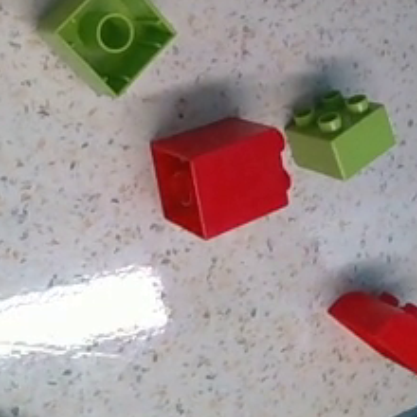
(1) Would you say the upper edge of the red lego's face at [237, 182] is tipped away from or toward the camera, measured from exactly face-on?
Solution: toward
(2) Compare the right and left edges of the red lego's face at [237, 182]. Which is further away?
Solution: right
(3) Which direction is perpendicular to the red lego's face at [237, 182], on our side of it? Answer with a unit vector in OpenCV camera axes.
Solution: x=0.52, y=0.23, z=-0.83
